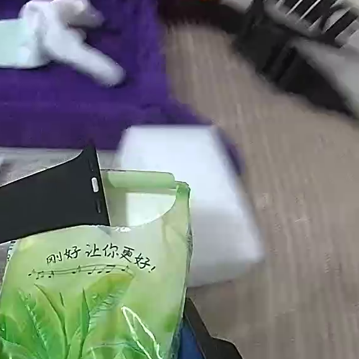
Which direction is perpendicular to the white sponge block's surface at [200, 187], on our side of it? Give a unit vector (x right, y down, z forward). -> [0.13, -0.56, -0.82]
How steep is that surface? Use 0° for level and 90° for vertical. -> 8 degrees
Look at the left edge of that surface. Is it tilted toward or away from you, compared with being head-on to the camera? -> Toward
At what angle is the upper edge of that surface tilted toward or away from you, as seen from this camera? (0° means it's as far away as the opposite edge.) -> 34 degrees away
